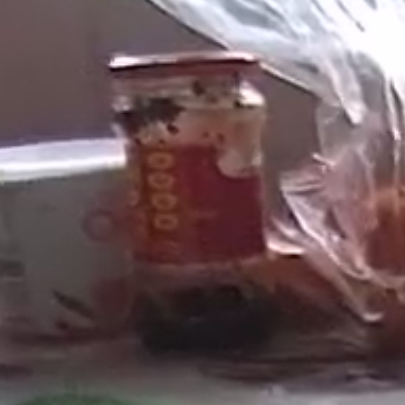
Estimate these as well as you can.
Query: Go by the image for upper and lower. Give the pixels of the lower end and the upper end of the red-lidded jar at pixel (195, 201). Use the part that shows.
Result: (202, 348) and (187, 54)
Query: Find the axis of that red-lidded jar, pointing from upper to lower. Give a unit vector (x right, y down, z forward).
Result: x=0.03, y=0.99, z=0.14
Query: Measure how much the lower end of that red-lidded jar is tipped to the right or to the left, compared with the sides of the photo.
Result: right by 3 degrees
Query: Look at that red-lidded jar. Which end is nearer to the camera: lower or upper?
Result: upper
